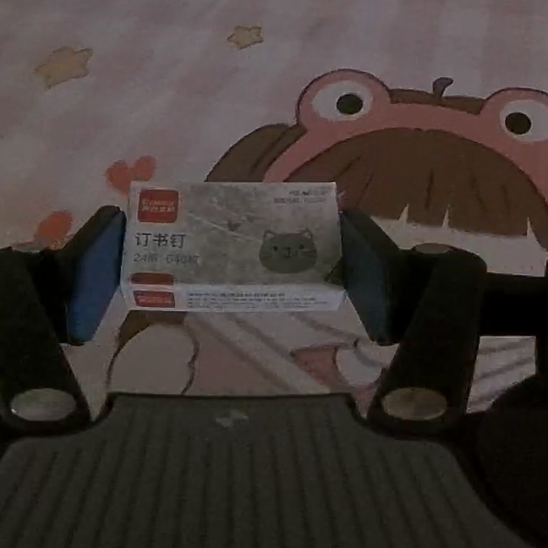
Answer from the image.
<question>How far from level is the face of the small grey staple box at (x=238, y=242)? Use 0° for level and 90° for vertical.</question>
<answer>9 degrees</answer>
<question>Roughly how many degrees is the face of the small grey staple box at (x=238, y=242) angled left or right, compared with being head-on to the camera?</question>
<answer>right by 1 degree</answer>
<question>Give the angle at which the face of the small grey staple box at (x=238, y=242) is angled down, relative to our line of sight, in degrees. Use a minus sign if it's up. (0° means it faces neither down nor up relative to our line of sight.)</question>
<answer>-27</answer>
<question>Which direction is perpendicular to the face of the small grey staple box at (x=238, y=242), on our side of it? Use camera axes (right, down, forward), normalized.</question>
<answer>[0.06, -0.41, -0.91]</answer>
